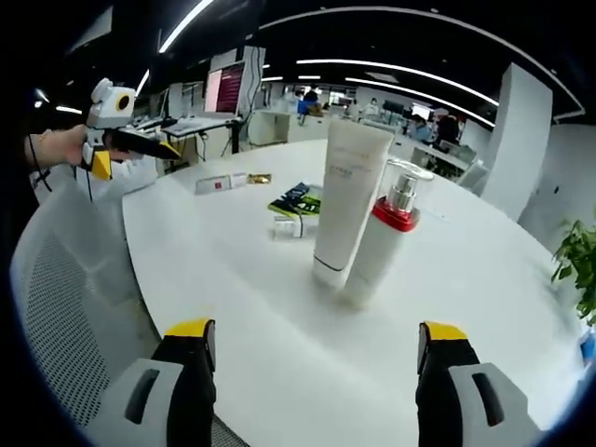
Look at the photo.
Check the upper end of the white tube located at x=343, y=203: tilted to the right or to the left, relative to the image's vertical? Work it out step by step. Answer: Ends: upper x=362, y=124; lower x=322, y=282
Result: To the right
